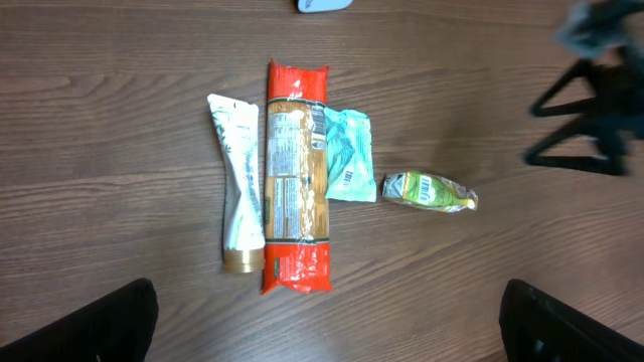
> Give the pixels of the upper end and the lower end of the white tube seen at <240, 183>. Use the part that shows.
<233, 94> and <248, 272>
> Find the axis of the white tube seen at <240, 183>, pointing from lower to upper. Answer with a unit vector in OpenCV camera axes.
[-0.11, -0.99, 0.12]
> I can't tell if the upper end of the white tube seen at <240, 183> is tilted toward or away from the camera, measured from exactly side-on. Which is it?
Away from the camera.
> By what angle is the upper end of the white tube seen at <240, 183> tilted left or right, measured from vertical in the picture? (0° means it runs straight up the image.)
5 degrees left.
